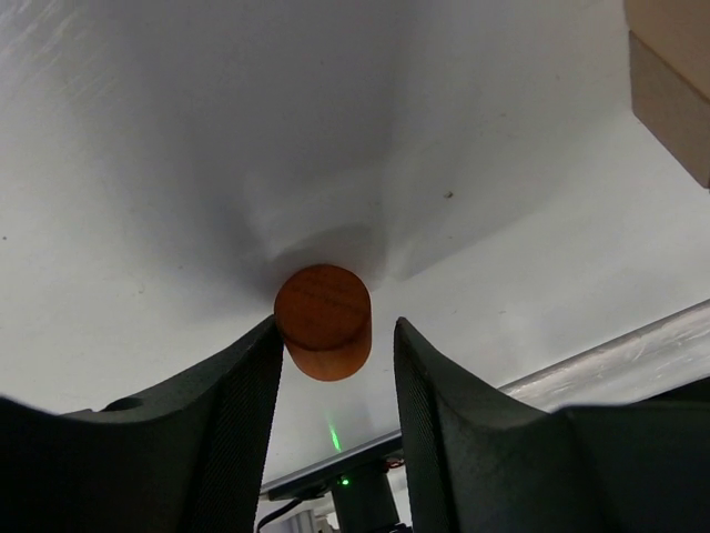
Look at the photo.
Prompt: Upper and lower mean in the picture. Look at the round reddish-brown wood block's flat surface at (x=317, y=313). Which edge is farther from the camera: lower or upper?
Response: the upper edge

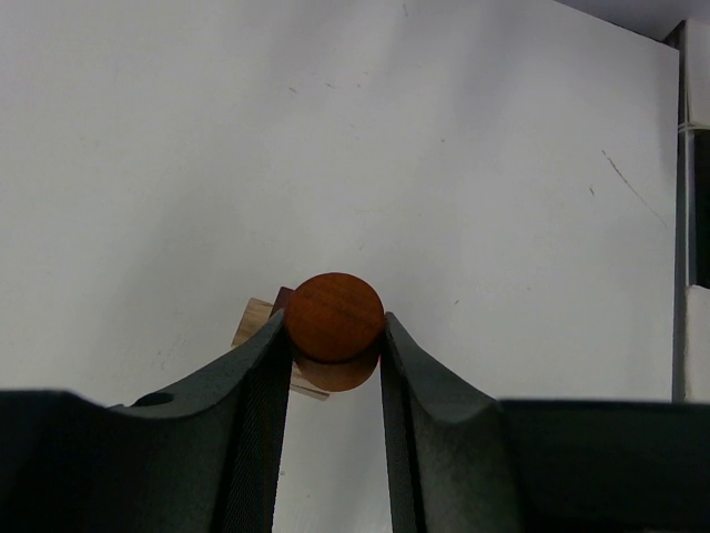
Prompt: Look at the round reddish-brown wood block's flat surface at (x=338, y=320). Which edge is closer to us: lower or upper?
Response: the lower edge

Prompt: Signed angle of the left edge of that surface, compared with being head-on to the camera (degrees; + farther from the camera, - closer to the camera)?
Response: -3

